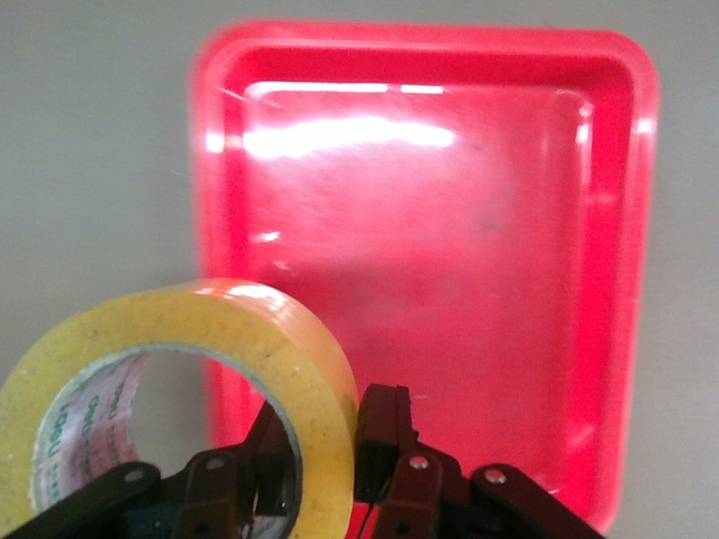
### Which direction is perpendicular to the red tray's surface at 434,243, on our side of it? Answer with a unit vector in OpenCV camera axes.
(0.06, 0.14, -0.99)

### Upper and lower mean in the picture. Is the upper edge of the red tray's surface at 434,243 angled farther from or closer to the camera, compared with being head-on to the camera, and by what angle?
Closer to the camera by 5°

